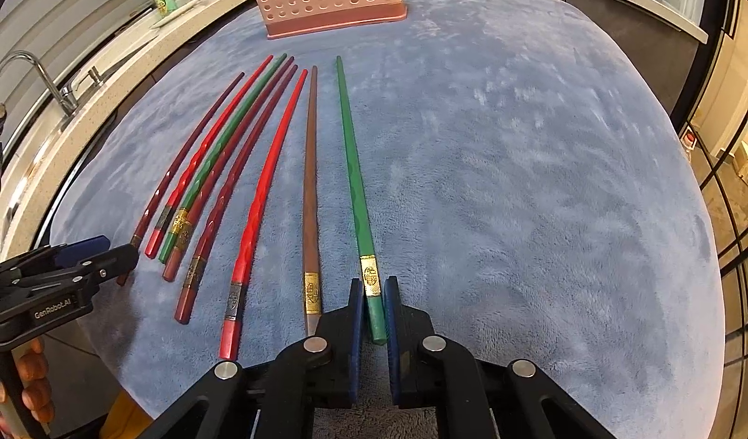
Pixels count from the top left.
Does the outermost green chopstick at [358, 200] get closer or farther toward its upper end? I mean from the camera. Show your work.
Ends: upper [338, 55]; lower [382, 344]
Axis, lower to upper (right, down, forward): [-0.15, -0.83, 0.54]
Result: Farther

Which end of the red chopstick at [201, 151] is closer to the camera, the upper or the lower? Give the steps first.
Ends: upper [272, 55]; lower [148, 257]
Axis, lower to upper (right, down, forward): [0.16, -0.85, 0.49]
Result: Lower

